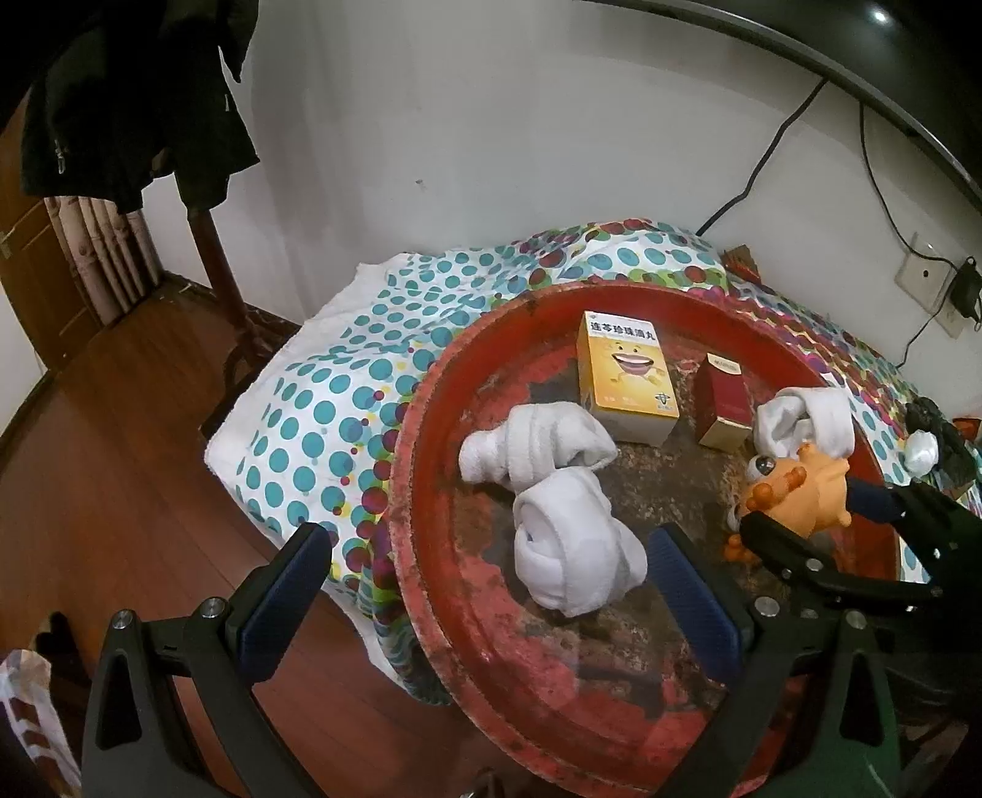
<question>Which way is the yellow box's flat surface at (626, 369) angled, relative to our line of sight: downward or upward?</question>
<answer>Upward.</answer>
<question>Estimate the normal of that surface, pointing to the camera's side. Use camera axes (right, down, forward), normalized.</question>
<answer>[0.04, -0.64, -0.76]</answer>
